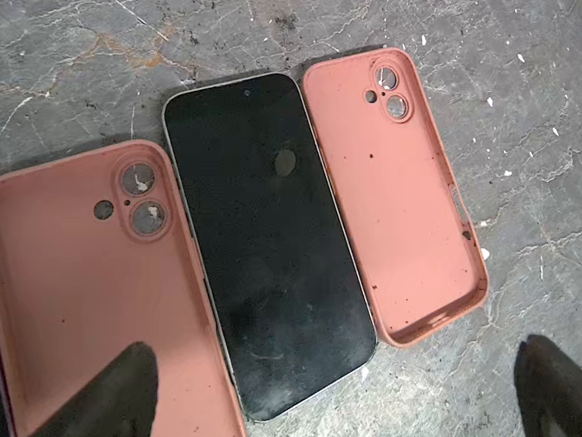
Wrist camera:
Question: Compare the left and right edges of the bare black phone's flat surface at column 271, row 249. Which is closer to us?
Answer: the left edge

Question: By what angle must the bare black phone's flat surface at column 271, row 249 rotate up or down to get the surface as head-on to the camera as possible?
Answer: turn it 1° down

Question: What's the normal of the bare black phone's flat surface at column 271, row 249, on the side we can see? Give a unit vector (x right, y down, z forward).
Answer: [0.25, -0.08, -0.97]

